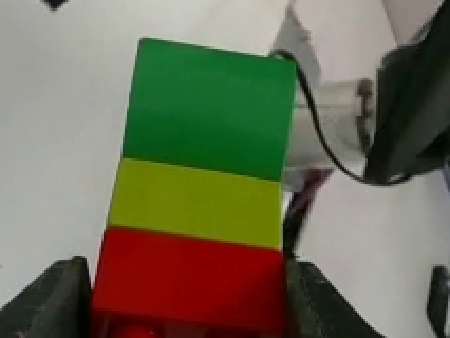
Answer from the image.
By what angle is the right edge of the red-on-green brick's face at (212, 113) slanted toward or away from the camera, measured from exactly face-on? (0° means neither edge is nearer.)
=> 5° away from the camera
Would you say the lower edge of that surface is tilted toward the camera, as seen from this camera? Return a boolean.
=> True
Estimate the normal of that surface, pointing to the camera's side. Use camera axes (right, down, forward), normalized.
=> (0.10, -0.19, -0.98)
